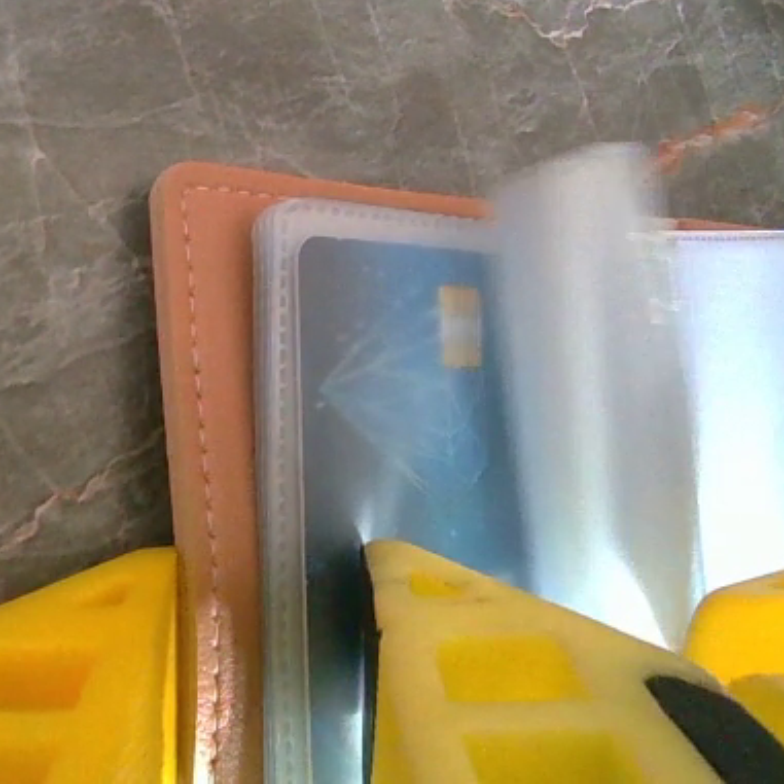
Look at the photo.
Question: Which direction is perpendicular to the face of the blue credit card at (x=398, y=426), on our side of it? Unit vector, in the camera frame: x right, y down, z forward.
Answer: x=0.66, y=0.00, z=-0.75

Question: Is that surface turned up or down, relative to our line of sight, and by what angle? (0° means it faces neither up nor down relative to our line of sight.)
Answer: 3° down.

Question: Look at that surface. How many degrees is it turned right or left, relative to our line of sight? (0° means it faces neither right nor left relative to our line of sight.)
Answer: 42° right.

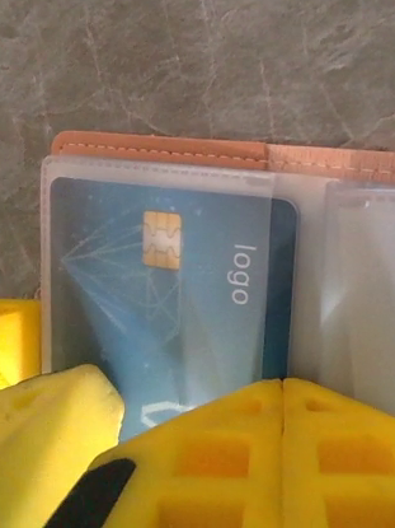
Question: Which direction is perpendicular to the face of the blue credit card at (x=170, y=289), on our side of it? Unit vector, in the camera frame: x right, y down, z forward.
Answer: x=-0.52, y=0.19, z=-0.83

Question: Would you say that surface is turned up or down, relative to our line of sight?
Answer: Down.

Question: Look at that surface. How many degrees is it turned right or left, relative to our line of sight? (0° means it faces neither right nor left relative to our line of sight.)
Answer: 35° left.

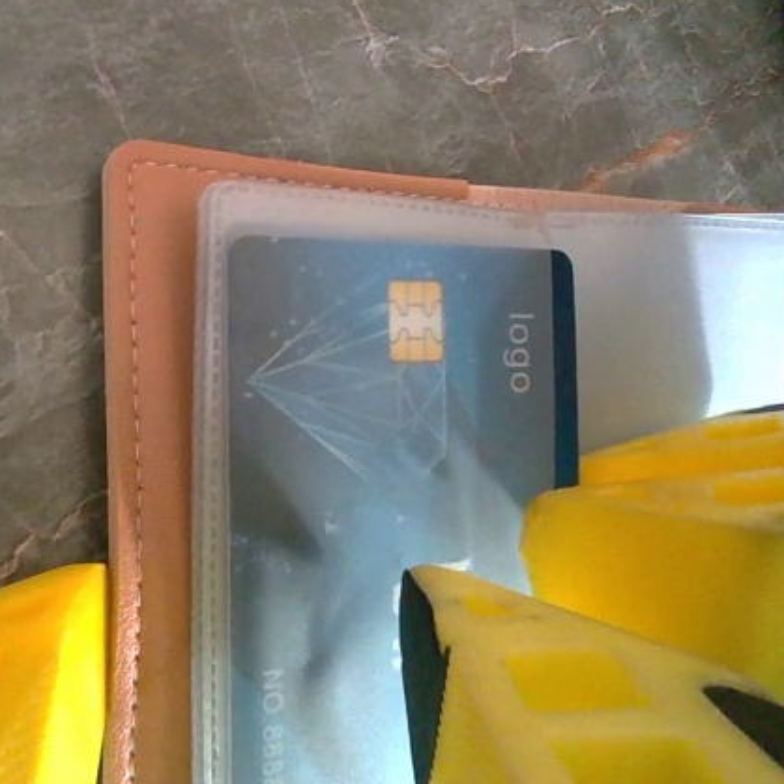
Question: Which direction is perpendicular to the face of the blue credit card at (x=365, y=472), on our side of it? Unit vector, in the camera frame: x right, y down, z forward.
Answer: x=0.45, y=0.02, z=-0.89

